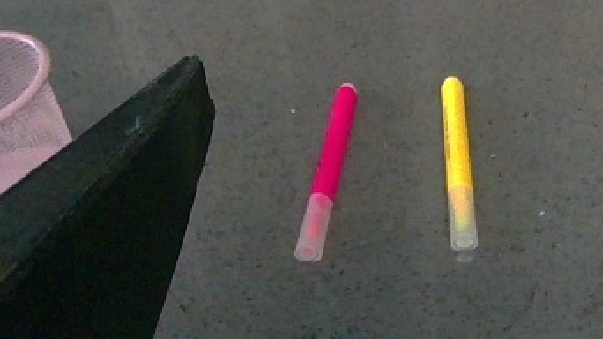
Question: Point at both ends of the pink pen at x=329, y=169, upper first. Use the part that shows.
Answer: x=350, y=84 and x=306, y=261

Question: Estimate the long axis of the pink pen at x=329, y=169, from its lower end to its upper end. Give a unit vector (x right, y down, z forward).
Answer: x=0.21, y=-0.77, z=0.60

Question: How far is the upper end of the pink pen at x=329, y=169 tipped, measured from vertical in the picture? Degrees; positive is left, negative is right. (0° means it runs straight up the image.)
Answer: -14

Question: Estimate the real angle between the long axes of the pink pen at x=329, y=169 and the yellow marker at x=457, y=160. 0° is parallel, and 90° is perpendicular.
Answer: 7°

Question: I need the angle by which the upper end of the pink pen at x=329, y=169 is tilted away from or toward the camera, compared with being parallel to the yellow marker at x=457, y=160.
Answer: toward the camera by 1°

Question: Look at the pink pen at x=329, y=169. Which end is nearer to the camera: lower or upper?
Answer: the lower end

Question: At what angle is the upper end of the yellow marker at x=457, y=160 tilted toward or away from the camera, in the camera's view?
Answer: away from the camera by 40°

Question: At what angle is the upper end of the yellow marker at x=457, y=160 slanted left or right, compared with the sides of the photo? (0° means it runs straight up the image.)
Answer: left by 4°

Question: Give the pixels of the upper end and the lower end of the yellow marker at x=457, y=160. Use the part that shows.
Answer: x=451, y=76 and x=464, y=250

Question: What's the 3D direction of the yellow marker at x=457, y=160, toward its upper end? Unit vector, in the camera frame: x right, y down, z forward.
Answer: x=0.10, y=-0.78, z=0.62

